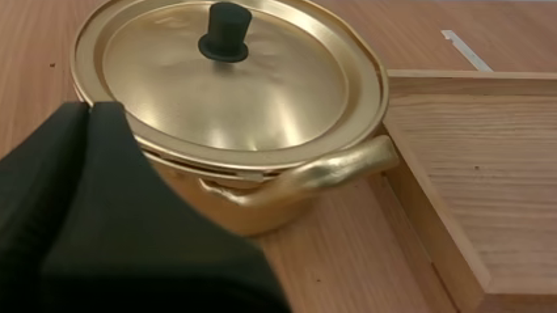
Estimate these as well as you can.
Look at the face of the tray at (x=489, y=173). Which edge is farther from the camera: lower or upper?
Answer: The upper edge.
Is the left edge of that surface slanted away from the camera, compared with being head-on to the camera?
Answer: Nope.
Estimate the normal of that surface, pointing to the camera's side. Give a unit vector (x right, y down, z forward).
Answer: (0.19, -0.69, -0.70)
